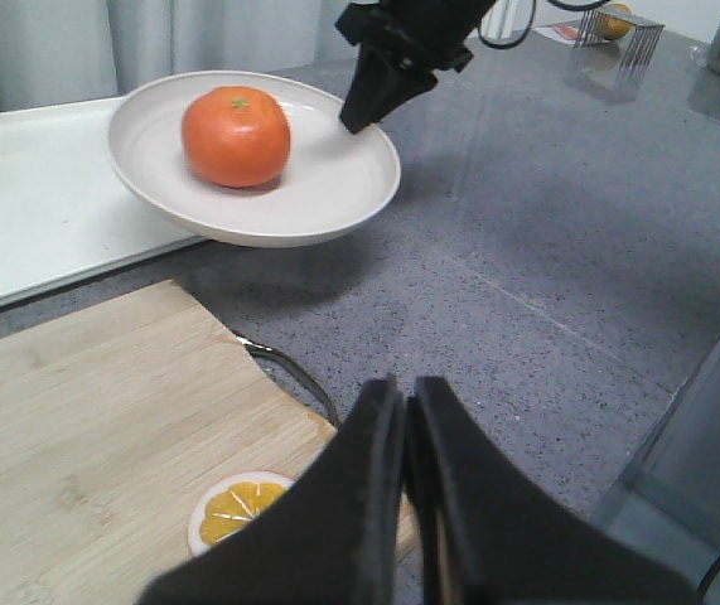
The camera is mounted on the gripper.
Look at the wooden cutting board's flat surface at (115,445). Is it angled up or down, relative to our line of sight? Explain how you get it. Normal (right, down, forward): x=0.12, y=-0.78, z=-0.62
Result: Up
